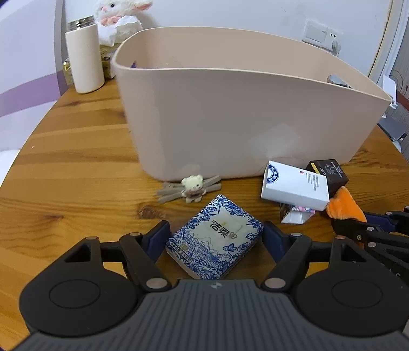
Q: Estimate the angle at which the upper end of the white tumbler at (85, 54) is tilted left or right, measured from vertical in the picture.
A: Left by 7°
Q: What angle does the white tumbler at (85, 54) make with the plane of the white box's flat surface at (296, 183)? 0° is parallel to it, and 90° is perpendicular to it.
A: 84°
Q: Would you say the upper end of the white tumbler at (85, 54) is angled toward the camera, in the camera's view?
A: Yes
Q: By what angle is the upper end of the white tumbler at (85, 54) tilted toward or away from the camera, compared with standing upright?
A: Toward by 2°
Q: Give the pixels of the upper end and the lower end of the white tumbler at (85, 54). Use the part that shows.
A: (82, 18) and (90, 91)
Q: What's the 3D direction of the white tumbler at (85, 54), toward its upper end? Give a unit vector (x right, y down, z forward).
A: x=0.10, y=-0.63, z=-0.77
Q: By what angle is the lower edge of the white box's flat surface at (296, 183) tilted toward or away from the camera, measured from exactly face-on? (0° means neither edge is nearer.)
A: Toward by 38°
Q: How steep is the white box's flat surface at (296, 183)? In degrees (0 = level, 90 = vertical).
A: 4°
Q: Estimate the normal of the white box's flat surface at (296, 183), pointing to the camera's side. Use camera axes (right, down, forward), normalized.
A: x=0.01, y=-0.61, z=-0.79
